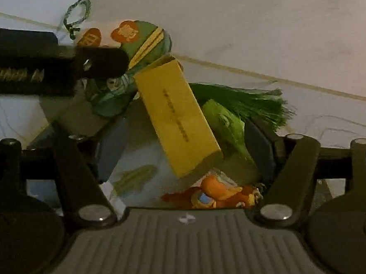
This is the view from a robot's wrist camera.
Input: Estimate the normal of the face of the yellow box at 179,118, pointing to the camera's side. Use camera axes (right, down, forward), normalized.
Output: (-0.05, -0.18, -0.98)
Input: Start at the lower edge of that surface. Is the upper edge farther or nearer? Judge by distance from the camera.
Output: Farther.
